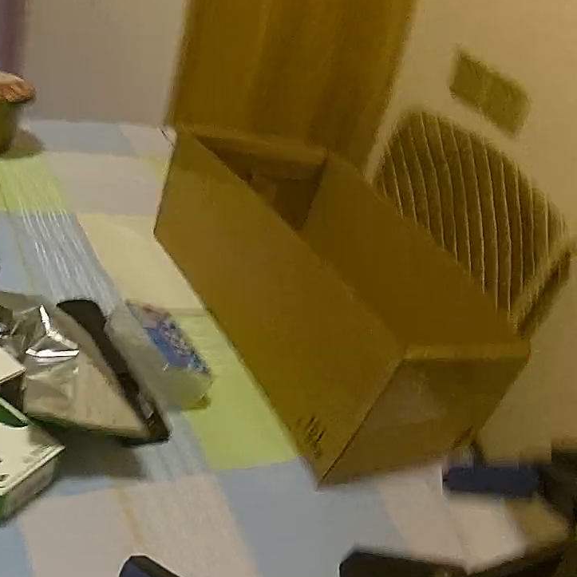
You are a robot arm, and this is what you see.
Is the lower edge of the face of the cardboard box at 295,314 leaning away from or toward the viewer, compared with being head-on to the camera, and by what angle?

4 degrees away

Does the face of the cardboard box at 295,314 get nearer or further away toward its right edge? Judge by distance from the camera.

Nearer

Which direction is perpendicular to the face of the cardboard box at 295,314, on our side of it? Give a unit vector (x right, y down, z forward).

x=-0.76, y=0.03, z=-0.65

